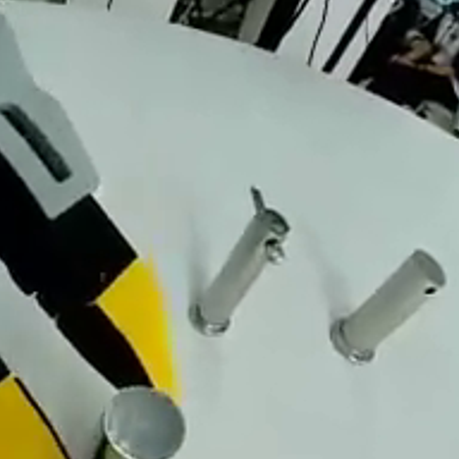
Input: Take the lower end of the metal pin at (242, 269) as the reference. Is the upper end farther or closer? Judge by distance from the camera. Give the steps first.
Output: Ends: upper (283, 207); lower (200, 330)
Axis, lower to upper (right, down, forward): (0.41, -0.68, -0.60)
Result: Closer
